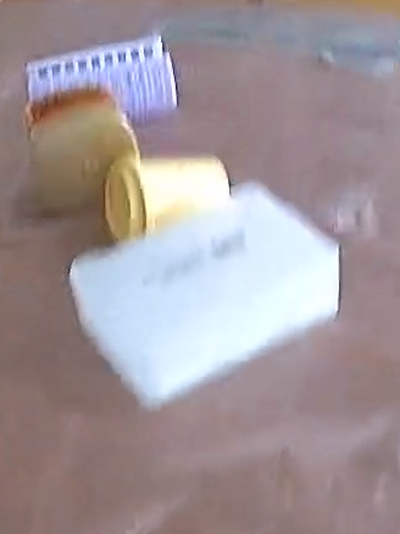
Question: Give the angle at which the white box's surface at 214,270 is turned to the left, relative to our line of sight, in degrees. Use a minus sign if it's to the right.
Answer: 7

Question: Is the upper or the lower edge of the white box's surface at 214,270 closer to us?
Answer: The lower edge.

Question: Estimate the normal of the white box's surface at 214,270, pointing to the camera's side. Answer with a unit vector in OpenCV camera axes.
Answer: (-0.10, -0.75, -0.65)

